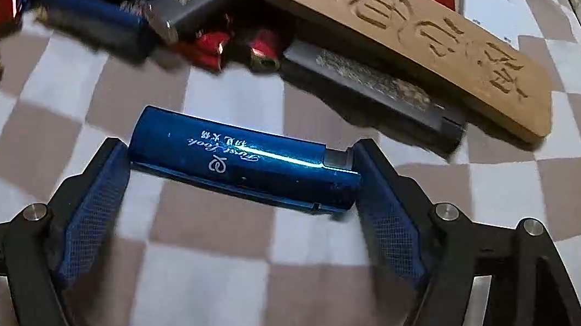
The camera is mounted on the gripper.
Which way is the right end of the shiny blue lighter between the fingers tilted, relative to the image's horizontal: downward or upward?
Down

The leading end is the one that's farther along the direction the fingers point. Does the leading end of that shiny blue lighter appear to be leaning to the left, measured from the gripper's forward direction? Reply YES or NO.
YES

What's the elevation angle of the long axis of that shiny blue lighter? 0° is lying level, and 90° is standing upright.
2°

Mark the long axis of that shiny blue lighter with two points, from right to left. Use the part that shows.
(358, 189) and (133, 129)

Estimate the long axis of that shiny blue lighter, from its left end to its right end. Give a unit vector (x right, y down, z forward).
[0.97, 0.24, -0.02]

